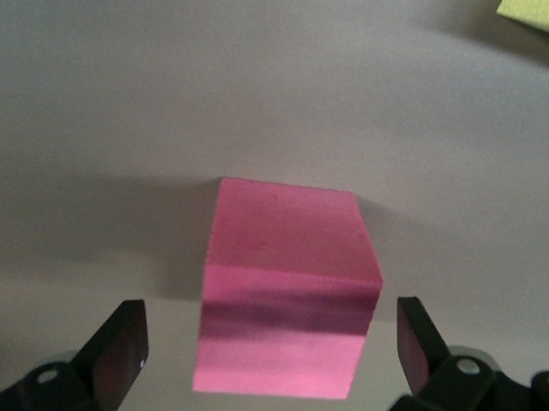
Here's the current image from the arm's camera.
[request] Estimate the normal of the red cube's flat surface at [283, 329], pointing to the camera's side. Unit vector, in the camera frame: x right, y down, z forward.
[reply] [0.00, 0.48, -0.88]
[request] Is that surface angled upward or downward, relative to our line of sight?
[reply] downward
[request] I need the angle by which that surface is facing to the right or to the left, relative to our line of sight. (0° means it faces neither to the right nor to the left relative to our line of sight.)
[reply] 2° to the right
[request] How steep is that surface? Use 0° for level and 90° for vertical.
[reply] 2°
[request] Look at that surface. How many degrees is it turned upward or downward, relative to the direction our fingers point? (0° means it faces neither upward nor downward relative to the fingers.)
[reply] 15° downward
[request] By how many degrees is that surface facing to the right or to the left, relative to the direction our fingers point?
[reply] 3° to the right
